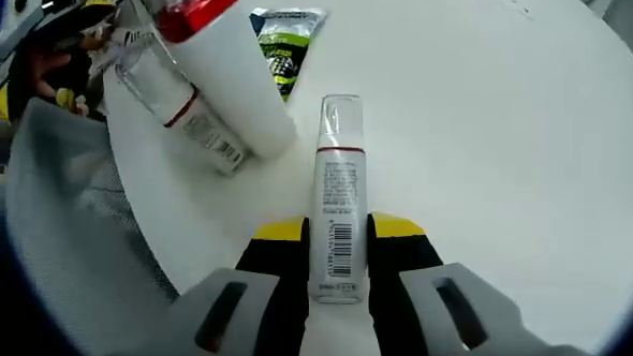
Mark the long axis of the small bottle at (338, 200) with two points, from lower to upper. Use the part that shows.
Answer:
(336, 302) and (341, 95)
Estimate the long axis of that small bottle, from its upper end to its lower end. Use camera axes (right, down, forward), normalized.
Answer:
x=-0.07, y=0.95, z=-0.29
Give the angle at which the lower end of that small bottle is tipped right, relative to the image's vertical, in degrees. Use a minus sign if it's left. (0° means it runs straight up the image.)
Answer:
-1
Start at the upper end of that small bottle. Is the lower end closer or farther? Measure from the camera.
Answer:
closer
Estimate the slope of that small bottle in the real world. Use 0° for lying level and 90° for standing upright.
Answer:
0°
